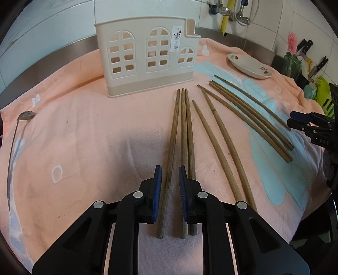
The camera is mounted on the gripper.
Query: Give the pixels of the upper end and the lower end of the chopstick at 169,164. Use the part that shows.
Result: 179,89 and 159,238
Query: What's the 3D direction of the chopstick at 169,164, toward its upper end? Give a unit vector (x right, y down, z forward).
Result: x=0.13, y=-0.80, z=0.59
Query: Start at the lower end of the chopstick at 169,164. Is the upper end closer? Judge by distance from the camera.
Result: no
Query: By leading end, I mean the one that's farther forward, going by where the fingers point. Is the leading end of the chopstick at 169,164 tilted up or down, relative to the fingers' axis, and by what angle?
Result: 38 deg up
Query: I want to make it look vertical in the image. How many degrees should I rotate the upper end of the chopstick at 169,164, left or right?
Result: turn it 8 deg left
